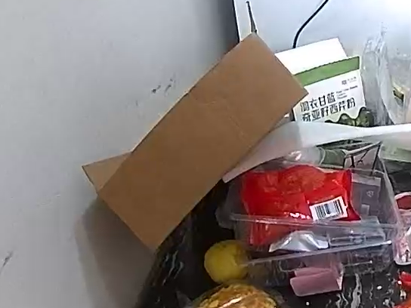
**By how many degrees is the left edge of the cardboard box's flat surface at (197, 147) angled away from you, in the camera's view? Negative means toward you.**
5

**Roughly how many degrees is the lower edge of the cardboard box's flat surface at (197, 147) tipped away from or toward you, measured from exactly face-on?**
8 degrees away

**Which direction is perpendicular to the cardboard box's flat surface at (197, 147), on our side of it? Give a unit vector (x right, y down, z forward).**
[-0.08, 0.15, -0.99]

